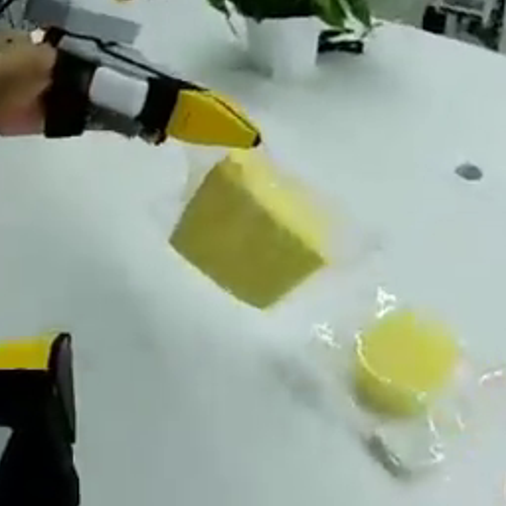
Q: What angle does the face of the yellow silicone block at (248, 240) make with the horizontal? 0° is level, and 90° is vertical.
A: 70°
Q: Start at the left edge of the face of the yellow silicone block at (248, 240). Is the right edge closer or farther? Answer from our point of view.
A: Closer
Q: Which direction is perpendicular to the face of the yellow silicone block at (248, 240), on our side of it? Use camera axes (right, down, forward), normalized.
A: x=-0.29, y=0.42, z=-0.86
